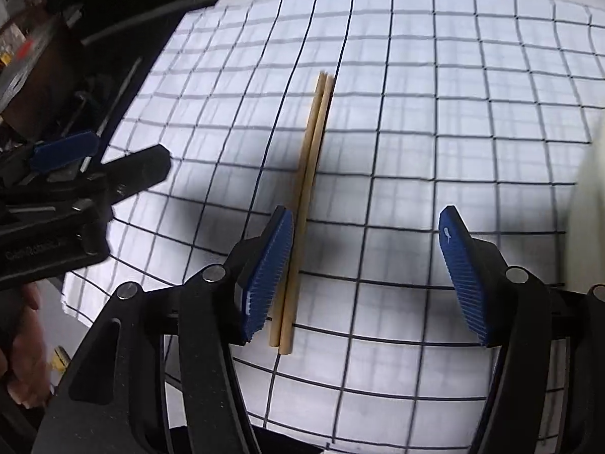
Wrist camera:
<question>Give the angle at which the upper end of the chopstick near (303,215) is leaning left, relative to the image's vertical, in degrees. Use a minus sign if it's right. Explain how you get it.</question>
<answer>Ends: upper (330,75); lower (283,355)
Result: -10</answer>
